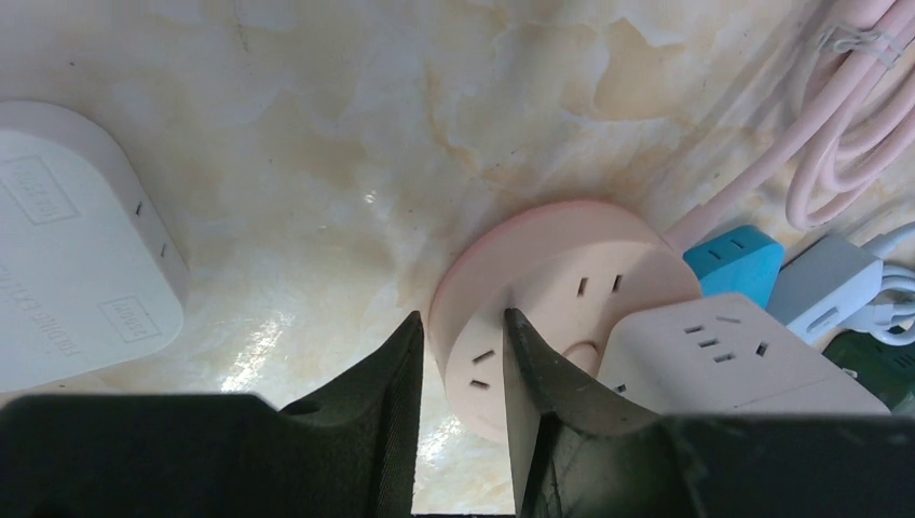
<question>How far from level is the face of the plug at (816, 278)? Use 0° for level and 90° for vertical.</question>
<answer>88°</answer>
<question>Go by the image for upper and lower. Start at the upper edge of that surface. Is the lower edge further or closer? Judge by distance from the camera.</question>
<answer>closer</answer>
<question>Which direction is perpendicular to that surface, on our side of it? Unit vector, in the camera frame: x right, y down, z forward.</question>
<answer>(-0.56, -0.53, -0.64)</answer>
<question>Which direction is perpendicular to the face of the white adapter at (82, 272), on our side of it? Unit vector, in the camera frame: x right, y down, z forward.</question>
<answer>(0.34, 0.59, -0.74)</answer>
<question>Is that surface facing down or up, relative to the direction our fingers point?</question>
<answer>up</answer>
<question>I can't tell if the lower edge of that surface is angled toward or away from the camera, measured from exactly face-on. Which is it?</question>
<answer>away from the camera</answer>
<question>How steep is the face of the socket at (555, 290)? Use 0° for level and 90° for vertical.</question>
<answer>8°</answer>
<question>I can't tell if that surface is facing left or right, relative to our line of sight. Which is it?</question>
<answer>right</answer>
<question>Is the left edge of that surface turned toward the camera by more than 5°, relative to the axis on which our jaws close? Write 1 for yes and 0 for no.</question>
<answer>1</answer>
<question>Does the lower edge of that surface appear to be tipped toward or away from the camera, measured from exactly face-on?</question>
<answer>away from the camera</answer>
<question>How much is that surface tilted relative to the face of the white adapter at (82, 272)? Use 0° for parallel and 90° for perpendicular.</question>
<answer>8°</answer>
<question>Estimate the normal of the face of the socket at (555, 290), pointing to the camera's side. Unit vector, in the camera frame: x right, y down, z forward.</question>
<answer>(0.23, 0.55, -0.81)</answer>
